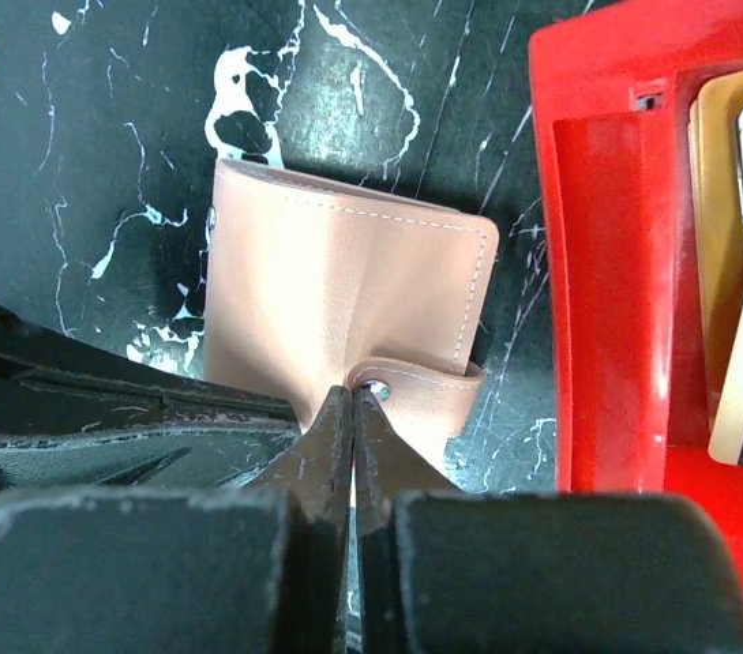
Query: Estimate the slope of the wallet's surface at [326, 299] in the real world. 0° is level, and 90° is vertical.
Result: 5 degrees
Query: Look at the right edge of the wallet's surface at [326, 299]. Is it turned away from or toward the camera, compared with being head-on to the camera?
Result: Toward
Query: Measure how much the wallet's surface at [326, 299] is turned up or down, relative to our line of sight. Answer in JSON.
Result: {"direction": "down", "degrees": 20}
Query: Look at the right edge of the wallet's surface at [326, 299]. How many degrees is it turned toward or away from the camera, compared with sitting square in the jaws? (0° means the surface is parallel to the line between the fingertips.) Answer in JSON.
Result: {"direction": "toward", "degrees": 14}
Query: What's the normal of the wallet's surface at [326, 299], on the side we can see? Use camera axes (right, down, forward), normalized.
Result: [-0.23, 0.37, -0.90]
